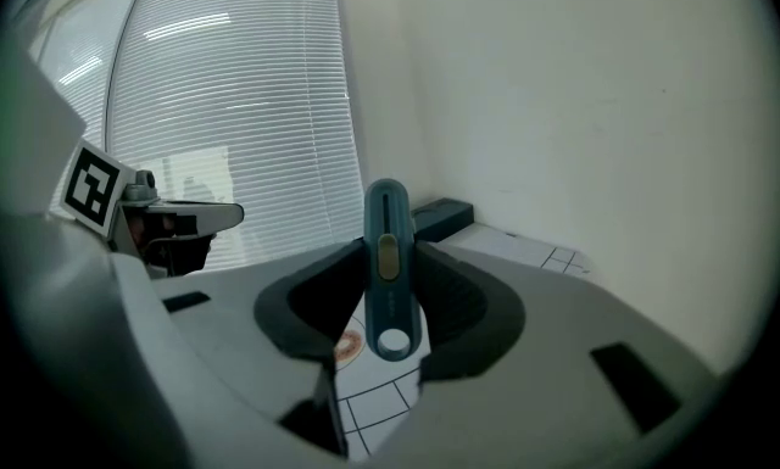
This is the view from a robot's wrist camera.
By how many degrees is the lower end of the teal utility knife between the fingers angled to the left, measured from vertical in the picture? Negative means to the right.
-5
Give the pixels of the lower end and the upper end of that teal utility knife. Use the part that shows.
x=399, y=360 and x=383, y=179
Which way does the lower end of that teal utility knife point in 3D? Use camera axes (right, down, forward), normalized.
x=0.08, y=0.99, z=-0.13
